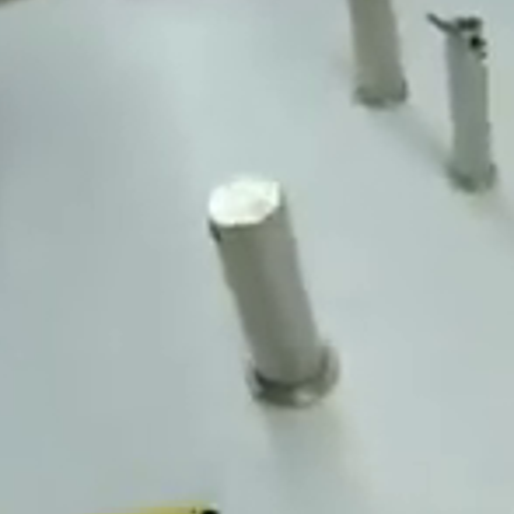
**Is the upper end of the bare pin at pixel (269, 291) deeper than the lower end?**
No

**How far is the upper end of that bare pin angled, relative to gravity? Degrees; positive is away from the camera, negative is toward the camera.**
1

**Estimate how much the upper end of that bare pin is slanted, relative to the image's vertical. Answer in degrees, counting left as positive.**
16

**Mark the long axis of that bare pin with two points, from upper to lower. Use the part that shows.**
(236, 177) and (304, 404)

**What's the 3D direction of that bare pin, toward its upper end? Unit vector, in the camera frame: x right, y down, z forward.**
x=-0.22, y=-0.77, z=-0.60

